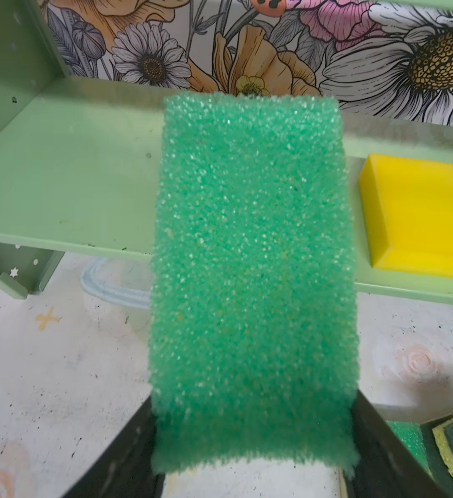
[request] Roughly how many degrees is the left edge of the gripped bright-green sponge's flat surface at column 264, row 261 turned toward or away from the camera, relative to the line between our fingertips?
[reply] away by 1°
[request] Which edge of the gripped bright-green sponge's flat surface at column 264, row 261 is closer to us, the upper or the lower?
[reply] lower
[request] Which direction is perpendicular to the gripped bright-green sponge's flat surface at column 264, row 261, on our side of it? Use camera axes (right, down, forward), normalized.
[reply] x=-0.10, y=-0.22, z=-0.97
